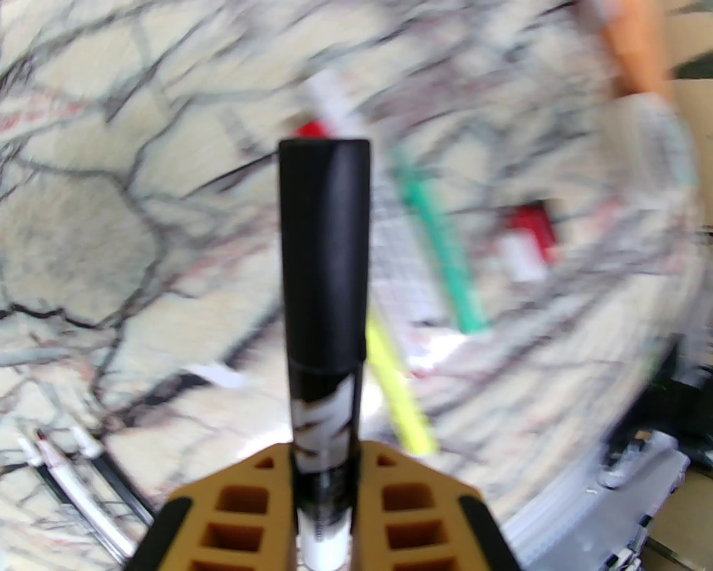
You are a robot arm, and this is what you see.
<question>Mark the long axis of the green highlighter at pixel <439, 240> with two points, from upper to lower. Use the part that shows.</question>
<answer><395, 148> and <477, 335></answer>
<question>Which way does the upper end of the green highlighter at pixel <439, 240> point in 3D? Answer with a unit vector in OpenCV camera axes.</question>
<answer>x=-0.44, y=-0.87, z=-0.22</answer>
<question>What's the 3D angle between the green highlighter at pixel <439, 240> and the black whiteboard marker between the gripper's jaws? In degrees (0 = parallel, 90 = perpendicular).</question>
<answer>28°</answer>
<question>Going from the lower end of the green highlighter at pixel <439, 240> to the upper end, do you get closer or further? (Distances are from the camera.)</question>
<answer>closer</answer>
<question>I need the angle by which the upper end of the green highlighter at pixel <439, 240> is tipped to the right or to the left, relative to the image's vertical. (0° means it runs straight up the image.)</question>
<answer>to the left by 24°</answer>
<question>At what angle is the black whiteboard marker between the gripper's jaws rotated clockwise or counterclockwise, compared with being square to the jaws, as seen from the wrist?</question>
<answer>counterclockwise by 1°</answer>
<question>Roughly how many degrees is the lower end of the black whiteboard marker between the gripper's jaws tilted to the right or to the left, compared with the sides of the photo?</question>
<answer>0°</answer>
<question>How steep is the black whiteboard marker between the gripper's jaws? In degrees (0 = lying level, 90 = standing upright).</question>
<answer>14°</answer>
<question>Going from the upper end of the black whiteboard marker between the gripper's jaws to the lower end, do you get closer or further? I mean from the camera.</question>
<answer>further</answer>
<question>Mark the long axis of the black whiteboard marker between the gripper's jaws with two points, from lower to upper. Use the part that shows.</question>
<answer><326, 570> and <326, 138></answer>
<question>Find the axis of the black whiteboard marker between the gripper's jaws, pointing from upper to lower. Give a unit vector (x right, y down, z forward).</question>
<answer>x=-0.03, y=0.93, z=0.36</answer>
